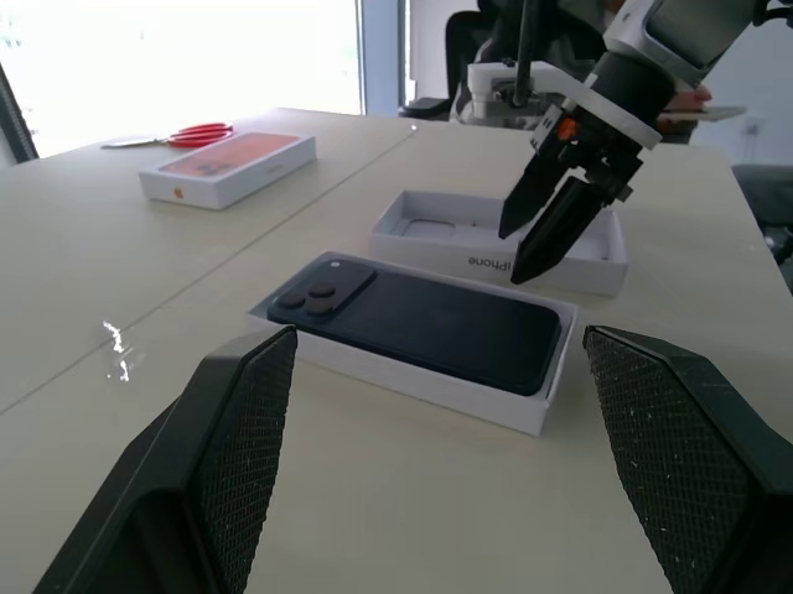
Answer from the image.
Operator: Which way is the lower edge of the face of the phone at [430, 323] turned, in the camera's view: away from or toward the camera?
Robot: toward the camera
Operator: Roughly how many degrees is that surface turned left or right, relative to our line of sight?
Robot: right by 4°
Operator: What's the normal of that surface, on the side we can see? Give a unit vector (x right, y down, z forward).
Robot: x=0.00, y=-0.84, z=-0.55
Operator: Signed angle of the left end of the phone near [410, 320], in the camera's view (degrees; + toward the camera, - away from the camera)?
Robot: -23
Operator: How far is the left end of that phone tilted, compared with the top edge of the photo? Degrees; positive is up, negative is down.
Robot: 17
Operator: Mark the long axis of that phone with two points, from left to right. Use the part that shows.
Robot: [271, 277] and [552, 364]
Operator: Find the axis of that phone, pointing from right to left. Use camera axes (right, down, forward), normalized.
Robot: x=-0.88, y=-0.26, z=0.39
